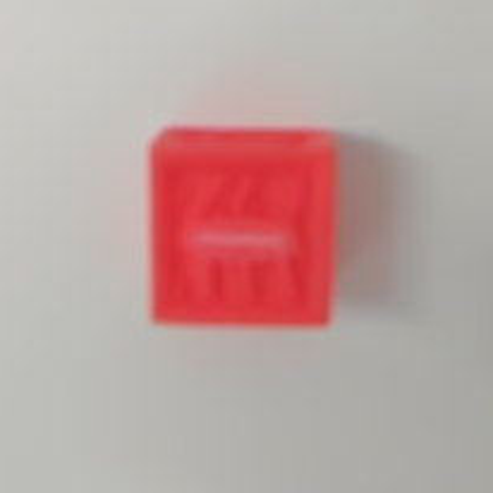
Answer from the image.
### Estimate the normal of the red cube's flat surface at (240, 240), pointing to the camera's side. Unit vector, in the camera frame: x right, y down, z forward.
(0.03, 0.12, -0.99)

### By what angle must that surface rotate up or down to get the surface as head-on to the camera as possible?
turn it up by 7°

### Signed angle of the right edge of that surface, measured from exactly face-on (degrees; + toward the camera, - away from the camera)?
-1

